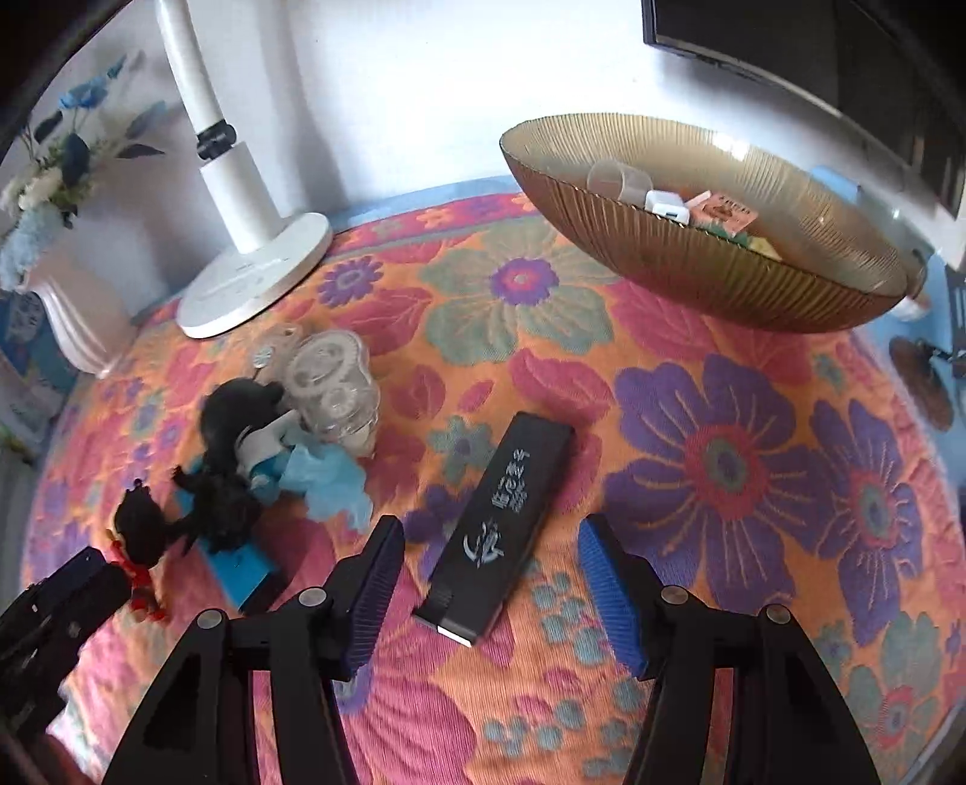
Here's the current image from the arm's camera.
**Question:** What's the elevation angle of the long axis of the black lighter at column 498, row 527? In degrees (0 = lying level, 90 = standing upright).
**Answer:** 1 deg

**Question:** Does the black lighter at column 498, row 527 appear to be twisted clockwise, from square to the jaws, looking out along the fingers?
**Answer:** yes

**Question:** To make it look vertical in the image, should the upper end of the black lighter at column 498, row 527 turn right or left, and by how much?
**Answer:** turn it 24 deg left

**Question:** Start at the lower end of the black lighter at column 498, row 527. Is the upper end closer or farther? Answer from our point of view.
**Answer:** farther

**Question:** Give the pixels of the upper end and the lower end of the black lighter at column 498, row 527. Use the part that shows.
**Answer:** column 546, row 416 and column 447, row 637

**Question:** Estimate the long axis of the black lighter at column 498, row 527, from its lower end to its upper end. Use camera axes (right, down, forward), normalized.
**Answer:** x=0.41, y=-0.76, z=0.51

